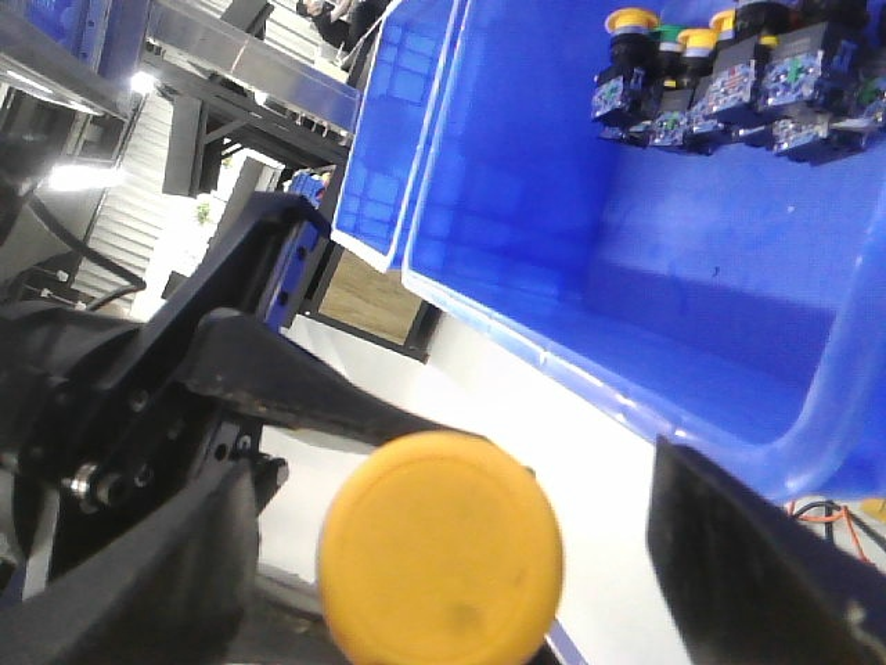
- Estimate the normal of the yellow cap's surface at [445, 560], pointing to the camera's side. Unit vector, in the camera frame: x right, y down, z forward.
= [-0.05, -0.34, -0.94]
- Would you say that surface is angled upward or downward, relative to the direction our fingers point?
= Up.
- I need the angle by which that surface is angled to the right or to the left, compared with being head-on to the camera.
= 3 degrees left.
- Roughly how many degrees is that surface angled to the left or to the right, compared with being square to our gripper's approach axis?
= 3 degrees left.
